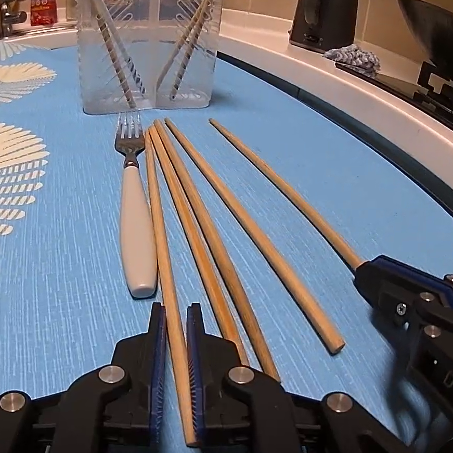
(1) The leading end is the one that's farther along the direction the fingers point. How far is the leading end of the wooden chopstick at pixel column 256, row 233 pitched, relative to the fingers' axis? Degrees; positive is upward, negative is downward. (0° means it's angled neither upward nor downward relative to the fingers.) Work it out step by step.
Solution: Ends: upper column 165, row 120; lower column 339, row 351
Axis, lower to upper (right, down, forward): x=-0.43, y=-0.62, z=0.66
Fingers: x=-0.16, y=-0.25, z=0.96
Result: 26
